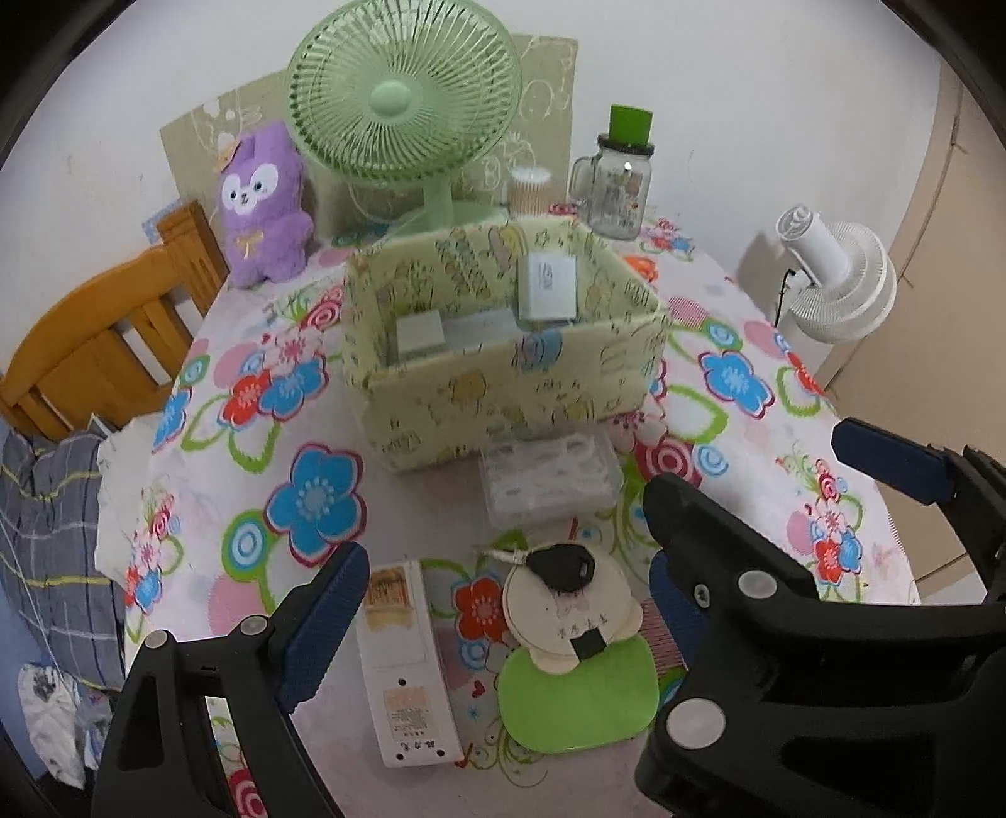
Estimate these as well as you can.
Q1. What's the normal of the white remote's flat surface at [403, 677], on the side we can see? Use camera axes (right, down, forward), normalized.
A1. [0.01, -0.61, -0.79]

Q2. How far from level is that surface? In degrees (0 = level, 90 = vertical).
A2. 1°

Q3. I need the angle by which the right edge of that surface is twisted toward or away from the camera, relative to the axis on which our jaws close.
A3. 0°

